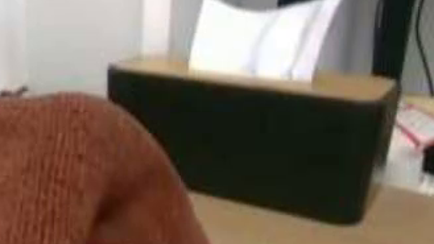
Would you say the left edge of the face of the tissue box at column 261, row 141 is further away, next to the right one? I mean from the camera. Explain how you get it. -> Normal (right, down, forward): (-0.31, 0.24, -0.92)
Result: Yes
